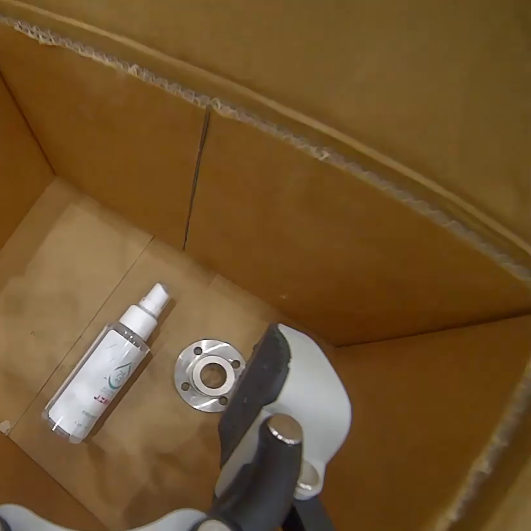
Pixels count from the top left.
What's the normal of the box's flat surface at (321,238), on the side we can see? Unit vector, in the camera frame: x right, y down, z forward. (-0.47, 0.75, -0.46)
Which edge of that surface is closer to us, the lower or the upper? Upper.
